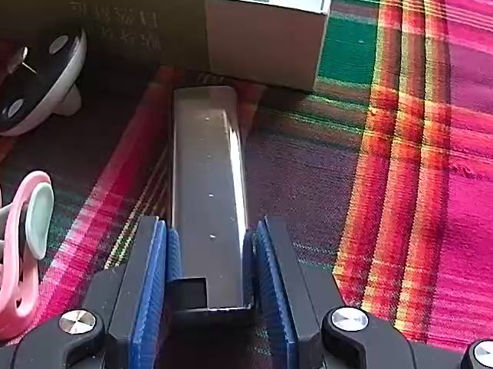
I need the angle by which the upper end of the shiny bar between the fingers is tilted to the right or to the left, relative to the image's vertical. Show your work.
Ends: upper column 206, row 86; lower column 213, row 325
Result: 2 deg left.
